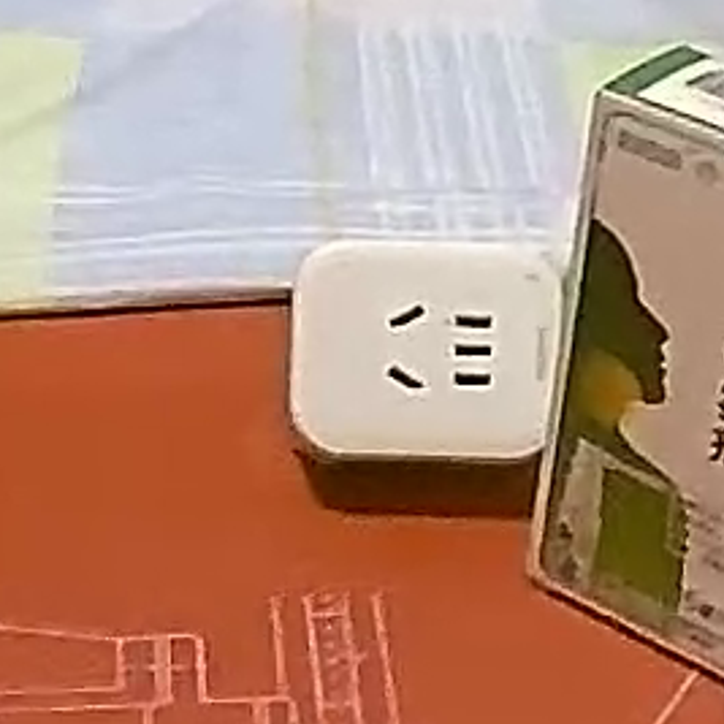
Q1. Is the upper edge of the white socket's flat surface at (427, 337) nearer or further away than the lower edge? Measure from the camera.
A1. further away

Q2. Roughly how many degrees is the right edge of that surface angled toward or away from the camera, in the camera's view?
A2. 4° away

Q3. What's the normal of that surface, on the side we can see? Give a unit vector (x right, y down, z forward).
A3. [0.03, -0.16, -0.99]

